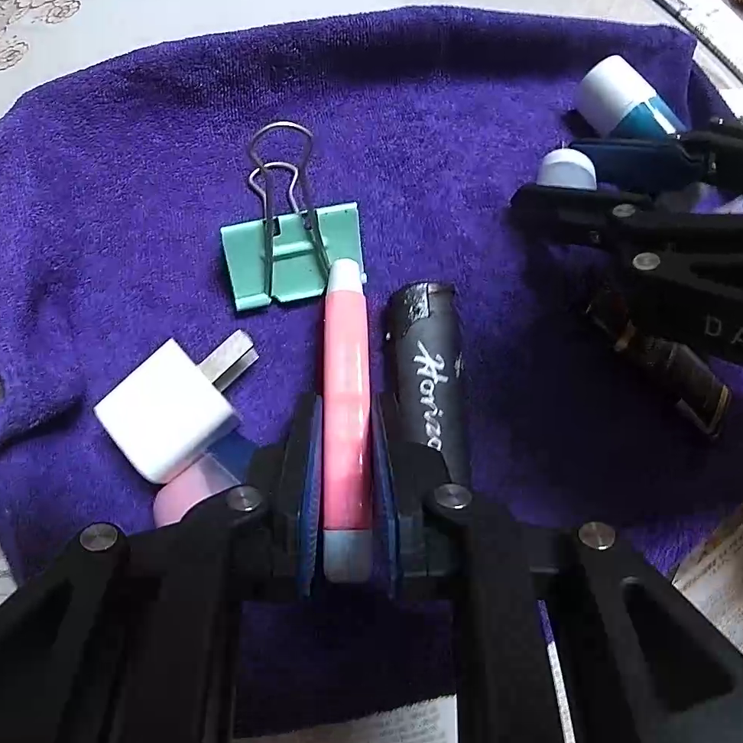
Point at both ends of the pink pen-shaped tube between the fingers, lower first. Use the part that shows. x=346, y=582 and x=345, y=259
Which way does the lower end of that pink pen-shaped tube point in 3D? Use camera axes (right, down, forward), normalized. [0.02, 0.95, -0.30]
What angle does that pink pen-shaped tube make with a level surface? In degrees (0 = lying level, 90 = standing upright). 4°
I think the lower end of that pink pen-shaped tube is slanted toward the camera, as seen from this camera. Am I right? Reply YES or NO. YES
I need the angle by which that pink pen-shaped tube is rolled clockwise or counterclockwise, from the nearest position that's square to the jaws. 0°
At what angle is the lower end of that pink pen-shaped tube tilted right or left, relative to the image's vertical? 0°
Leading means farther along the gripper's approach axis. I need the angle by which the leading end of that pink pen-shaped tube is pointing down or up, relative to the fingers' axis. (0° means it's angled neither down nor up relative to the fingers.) 47° up
